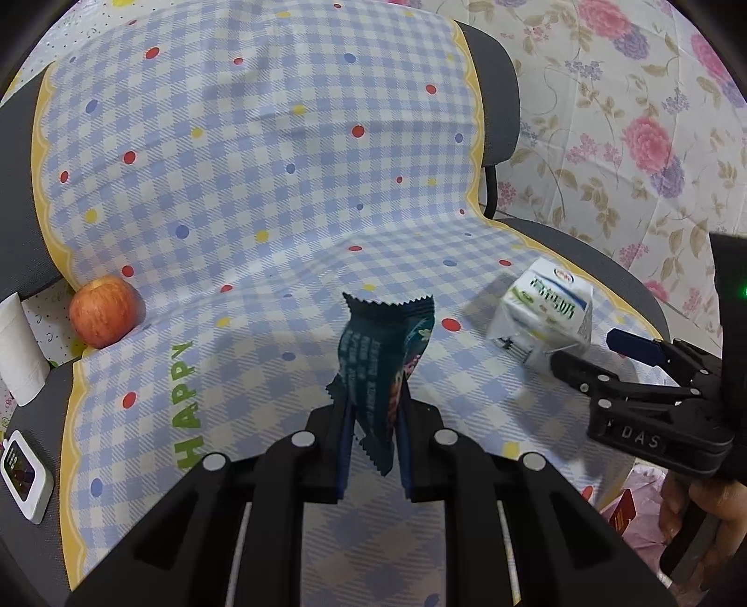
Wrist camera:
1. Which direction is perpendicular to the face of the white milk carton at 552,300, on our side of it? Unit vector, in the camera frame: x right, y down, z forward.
[0.04, -0.69, -0.72]
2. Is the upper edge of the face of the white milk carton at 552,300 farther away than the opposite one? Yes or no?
Yes
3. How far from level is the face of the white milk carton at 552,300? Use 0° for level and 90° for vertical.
9 deg
